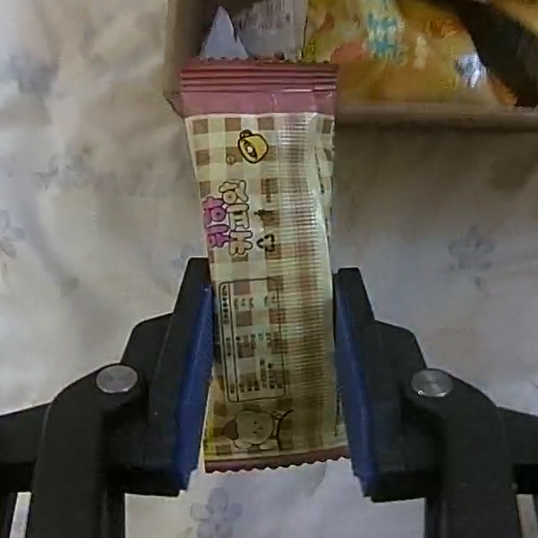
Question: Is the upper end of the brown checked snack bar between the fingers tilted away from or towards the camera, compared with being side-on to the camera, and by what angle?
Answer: Away from the camera by 4 degrees

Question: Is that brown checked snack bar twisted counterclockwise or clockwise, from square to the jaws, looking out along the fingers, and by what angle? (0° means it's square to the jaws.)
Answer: Counterclockwise by 2 degrees

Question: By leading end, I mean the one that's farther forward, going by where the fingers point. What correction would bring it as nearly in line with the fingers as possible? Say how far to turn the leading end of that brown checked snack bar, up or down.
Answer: Turn it down by 58 degrees

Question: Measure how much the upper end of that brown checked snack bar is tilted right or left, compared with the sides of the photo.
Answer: Left by 2 degrees

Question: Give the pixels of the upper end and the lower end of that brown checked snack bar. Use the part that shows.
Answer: (265, 58) and (280, 468)

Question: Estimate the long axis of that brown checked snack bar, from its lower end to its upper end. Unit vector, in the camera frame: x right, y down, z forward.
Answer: x=-0.03, y=-1.00, z=0.06

